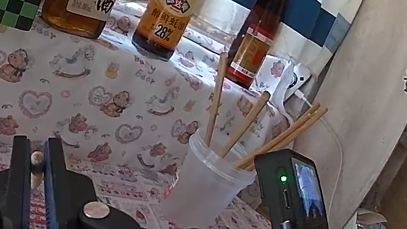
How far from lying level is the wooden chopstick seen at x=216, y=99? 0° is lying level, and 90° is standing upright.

56 degrees

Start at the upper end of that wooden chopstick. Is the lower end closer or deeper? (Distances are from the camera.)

deeper

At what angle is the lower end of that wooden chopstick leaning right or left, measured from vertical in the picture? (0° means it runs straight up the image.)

left by 11 degrees

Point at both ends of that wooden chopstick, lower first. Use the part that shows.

x=205, y=146 and x=224, y=52

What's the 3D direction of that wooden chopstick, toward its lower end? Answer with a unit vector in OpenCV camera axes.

(-0.13, 0.71, 0.69)

